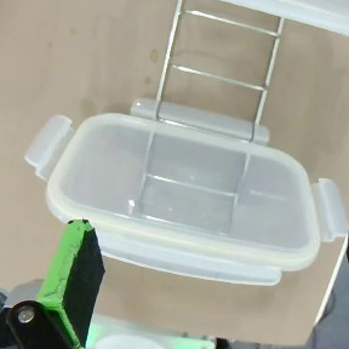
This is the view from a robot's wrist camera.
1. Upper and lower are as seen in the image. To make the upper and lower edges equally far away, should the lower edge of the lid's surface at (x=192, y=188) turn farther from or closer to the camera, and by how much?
Turn it 56° farther from the camera
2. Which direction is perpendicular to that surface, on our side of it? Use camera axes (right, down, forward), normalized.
x=0.18, y=-0.83, z=-0.52
